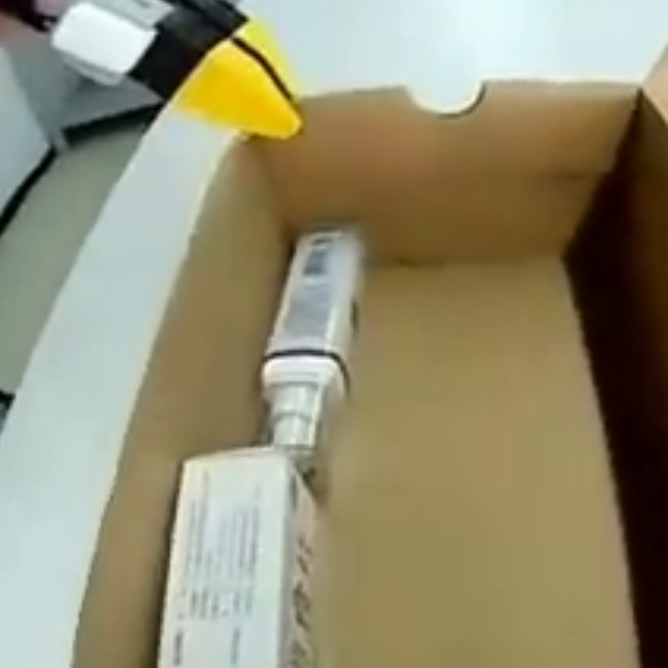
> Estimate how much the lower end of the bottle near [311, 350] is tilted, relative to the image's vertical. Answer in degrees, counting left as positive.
12
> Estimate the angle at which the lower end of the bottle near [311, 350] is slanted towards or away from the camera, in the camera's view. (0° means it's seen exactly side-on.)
Towards by 39 degrees
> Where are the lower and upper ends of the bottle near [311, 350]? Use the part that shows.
[286, 473] and [338, 228]
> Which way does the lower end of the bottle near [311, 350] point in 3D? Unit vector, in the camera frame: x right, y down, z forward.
(-0.14, 0.76, -0.64)
